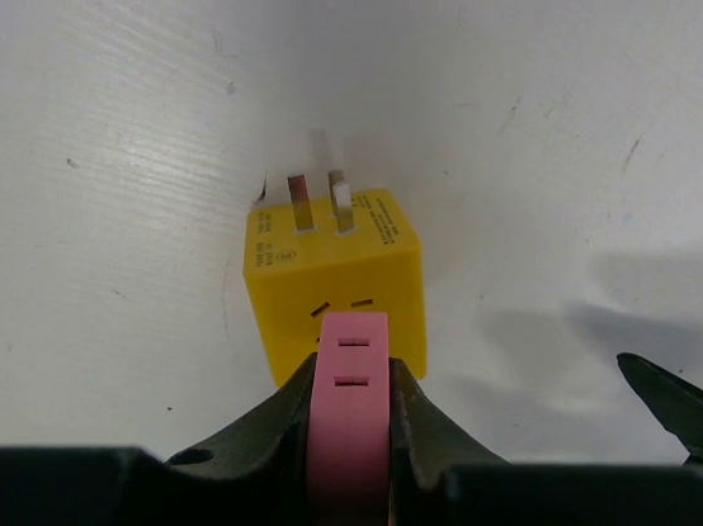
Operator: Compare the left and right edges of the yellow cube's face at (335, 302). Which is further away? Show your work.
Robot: Normal (right, down, forward): [0.15, 0.45, -0.88]
Result: right
